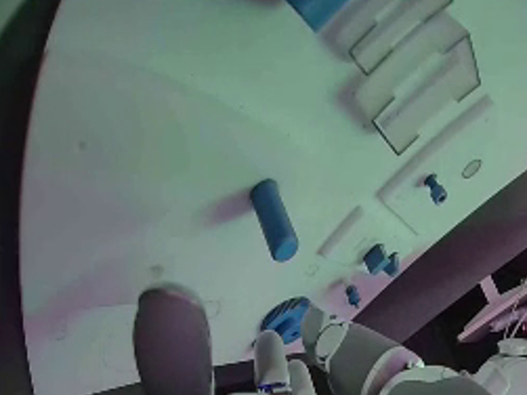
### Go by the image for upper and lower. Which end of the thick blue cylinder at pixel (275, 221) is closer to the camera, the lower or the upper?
The lower end

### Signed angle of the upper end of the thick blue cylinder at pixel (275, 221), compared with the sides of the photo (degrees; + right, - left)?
-23

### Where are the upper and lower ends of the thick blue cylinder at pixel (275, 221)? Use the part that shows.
(259, 184) and (290, 257)

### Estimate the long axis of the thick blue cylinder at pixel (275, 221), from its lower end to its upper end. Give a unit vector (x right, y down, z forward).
(-0.33, -0.62, 0.71)

